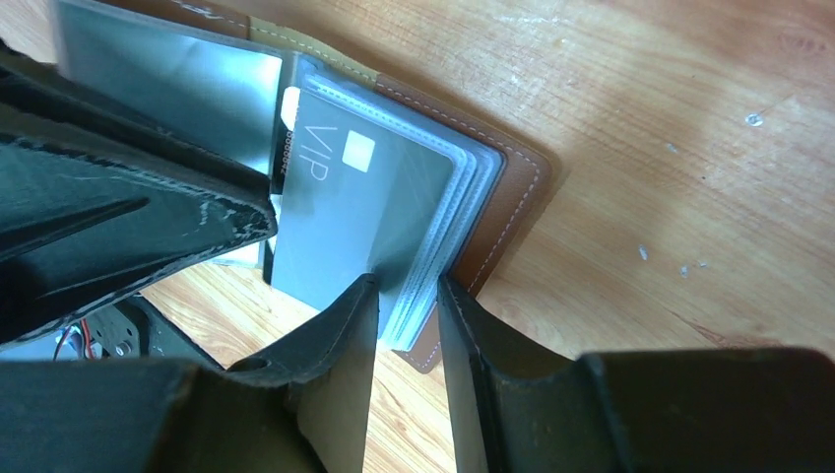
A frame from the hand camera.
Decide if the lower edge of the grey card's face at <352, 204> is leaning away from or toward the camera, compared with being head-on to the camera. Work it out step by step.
Normal (right, down, forward): x=-0.31, y=0.44, z=-0.84
Result: Away.
